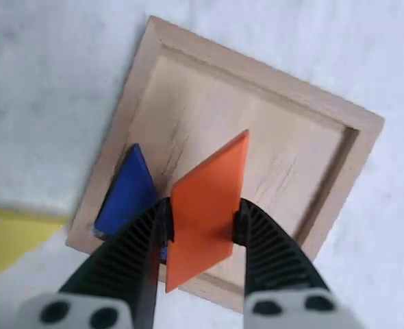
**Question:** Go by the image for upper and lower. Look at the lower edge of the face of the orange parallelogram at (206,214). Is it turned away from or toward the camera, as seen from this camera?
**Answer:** away

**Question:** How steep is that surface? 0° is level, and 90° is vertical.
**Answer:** 16°

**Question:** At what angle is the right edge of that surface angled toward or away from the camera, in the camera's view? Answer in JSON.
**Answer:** {"direction": "none", "degrees": 0}

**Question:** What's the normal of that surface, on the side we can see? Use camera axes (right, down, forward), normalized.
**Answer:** [-0.02, 0.43, -0.90]

